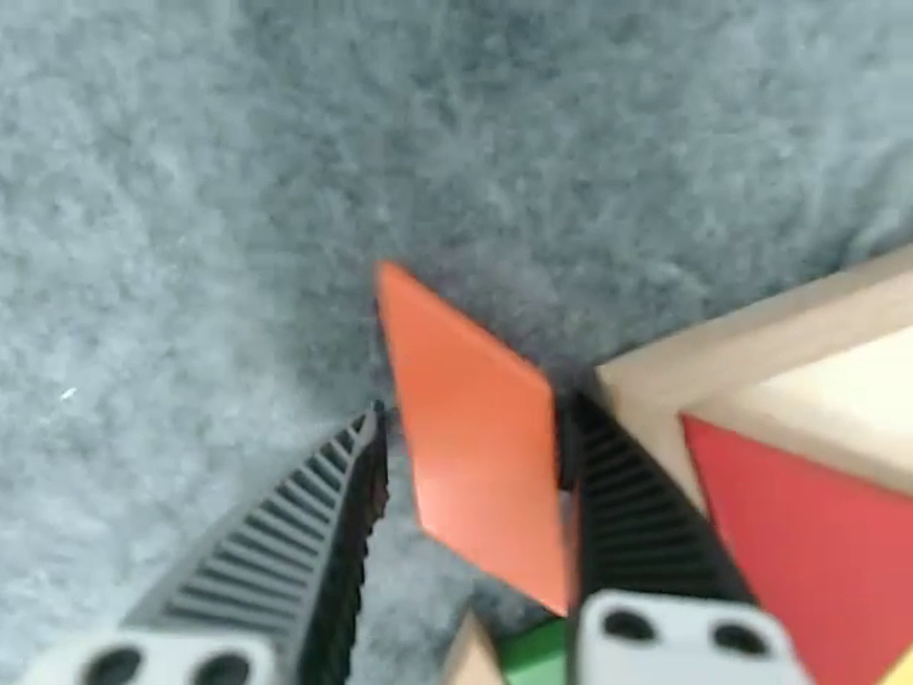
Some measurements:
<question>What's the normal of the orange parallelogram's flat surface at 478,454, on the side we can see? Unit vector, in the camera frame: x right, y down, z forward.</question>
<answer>(-0.06, 0.38, -0.92)</answer>
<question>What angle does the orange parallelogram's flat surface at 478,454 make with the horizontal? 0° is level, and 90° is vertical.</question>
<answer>4°</answer>
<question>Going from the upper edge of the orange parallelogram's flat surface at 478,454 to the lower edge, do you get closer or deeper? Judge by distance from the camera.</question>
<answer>deeper</answer>
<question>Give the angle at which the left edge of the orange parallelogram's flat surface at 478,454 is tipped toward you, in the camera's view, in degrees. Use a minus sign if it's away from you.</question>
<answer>-2</answer>
